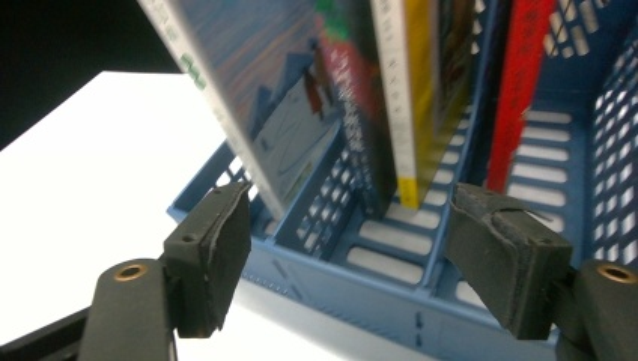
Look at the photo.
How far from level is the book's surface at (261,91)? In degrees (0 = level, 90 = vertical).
87 degrees
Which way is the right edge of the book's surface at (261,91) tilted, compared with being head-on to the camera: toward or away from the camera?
away from the camera
